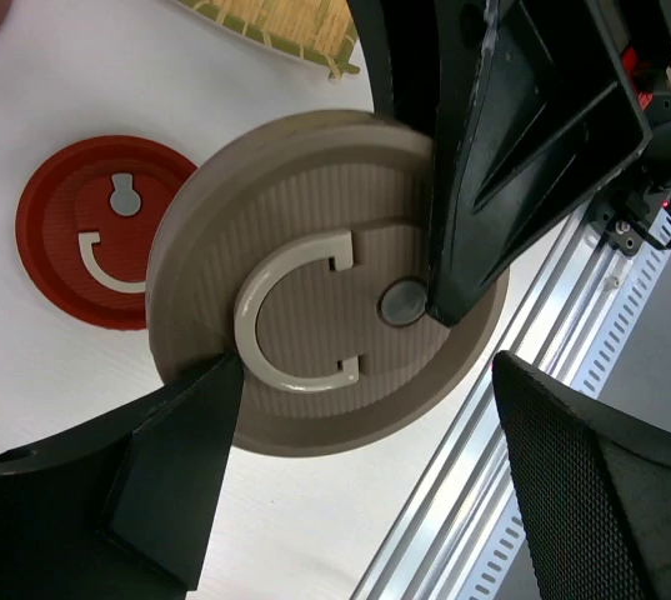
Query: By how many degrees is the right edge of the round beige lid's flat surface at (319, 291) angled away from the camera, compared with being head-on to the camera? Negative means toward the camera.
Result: 17
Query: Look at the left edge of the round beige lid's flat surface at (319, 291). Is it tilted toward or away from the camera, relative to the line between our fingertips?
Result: toward
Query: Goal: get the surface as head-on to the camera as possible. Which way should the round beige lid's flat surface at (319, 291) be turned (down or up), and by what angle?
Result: turn it up by 27 deg
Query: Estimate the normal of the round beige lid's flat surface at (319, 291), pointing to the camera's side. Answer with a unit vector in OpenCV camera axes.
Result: x=0.30, y=0.45, z=-0.84
